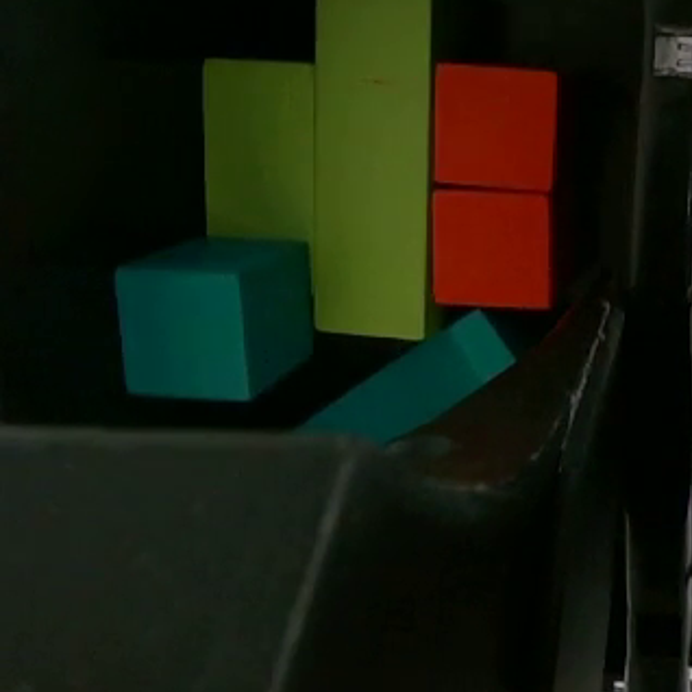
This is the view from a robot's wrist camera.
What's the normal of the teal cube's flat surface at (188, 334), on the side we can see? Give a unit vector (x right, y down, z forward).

x=-0.43, y=0.37, z=-0.82

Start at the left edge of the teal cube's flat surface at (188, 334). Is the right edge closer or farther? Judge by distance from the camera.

Closer.

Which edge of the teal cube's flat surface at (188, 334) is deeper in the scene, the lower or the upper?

Lower.

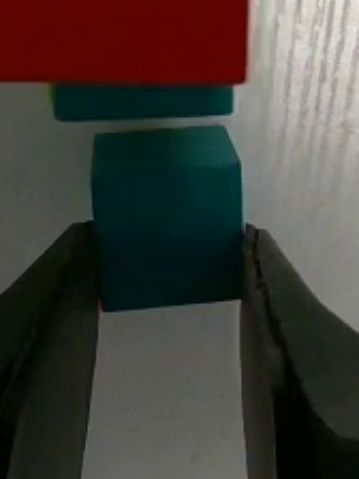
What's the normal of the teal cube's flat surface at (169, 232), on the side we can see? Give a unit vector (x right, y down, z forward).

x=0.05, y=0.29, z=-0.96

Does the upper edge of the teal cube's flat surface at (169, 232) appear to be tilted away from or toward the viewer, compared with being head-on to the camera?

Toward.

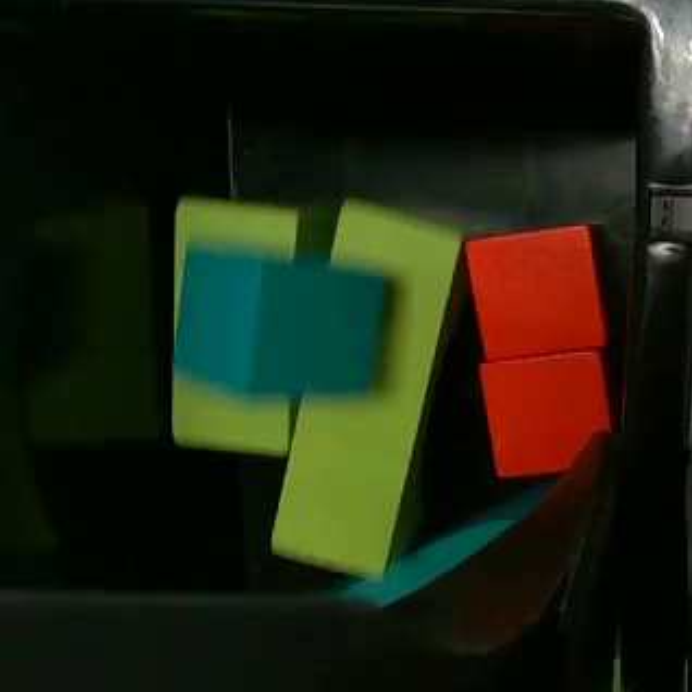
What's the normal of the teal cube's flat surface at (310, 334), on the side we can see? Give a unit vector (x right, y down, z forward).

x=0.48, y=0.17, z=-0.86

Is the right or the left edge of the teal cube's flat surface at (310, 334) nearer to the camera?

Left.

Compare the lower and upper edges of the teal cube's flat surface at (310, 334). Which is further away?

Lower.

